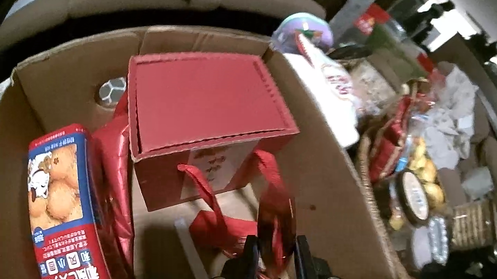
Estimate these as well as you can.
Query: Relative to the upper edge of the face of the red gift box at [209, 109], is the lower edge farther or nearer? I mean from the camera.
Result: Nearer
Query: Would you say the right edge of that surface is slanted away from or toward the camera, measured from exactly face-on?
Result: Away
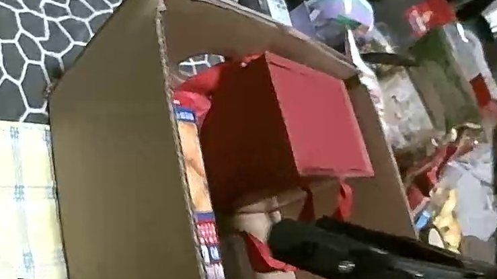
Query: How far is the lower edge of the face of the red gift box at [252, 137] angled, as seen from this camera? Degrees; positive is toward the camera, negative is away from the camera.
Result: 5
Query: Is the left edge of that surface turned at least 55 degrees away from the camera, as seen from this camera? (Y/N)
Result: N
